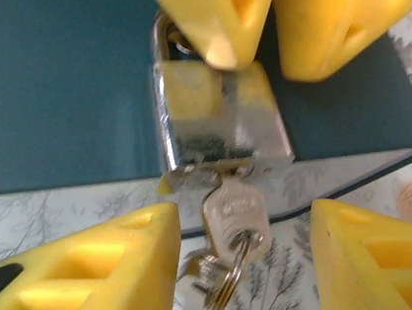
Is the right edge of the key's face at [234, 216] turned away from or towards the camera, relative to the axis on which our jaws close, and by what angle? 18 degrees away
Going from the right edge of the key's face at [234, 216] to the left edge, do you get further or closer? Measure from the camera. closer
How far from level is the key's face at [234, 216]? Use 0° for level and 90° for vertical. 24 degrees
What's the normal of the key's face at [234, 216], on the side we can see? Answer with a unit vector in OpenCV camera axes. (0.22, 0.04, -0.97)
